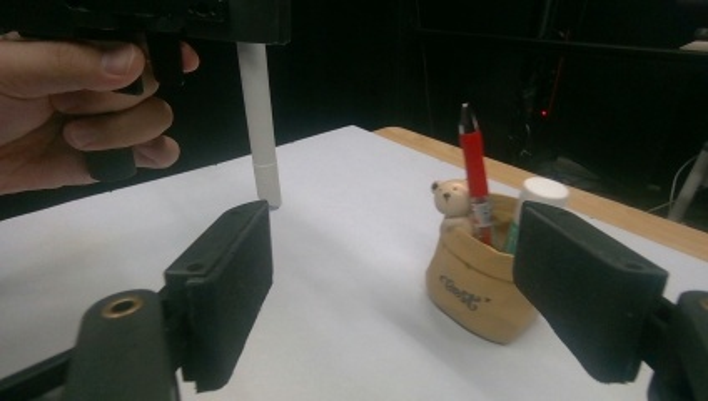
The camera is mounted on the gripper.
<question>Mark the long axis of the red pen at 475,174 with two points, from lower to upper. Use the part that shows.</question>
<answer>485,245 and 465,103</answer>
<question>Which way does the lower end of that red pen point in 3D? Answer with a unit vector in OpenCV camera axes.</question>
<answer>(0.25, 0.91, 0.33)</answer>
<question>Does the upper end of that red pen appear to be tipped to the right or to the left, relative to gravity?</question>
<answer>to the left</answer>
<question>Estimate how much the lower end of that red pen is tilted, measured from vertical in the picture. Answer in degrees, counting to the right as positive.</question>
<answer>8</answer>
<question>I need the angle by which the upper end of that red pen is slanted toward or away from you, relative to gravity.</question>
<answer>away from me by 4°</answer>
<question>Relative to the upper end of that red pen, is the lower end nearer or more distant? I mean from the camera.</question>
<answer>more distant</answer>
